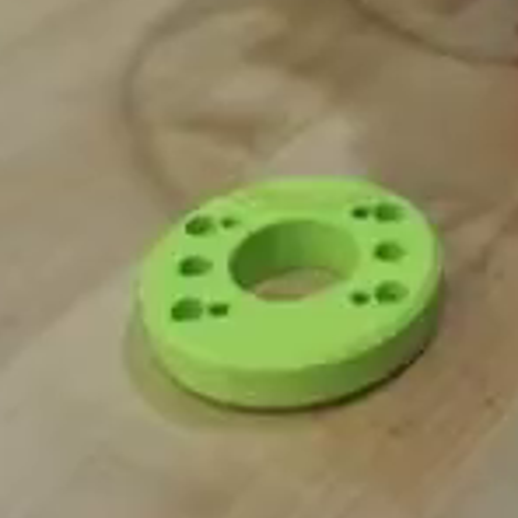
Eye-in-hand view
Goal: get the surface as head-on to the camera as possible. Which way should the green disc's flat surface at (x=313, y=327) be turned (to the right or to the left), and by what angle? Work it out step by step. Normal (right, down, forward): [-0.12, -0.75, -0.65]
Result: Turn it 8 degrees right
